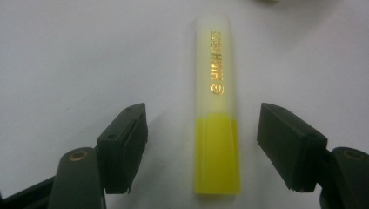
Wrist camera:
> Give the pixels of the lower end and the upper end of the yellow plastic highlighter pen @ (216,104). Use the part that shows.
(219,195) and (213,14)
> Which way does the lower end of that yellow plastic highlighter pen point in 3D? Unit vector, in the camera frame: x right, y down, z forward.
x=-0.03, y=0.93, z=-0.36
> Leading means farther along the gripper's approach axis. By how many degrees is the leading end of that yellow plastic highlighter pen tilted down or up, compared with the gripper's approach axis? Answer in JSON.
{"direction": "up", "degrees": 51}
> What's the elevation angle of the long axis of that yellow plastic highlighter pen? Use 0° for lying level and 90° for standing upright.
1°
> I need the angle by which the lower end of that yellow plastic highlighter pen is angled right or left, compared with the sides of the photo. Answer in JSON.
{"direction": "right", "degrees": 2}
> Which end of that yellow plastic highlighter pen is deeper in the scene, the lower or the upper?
Upper
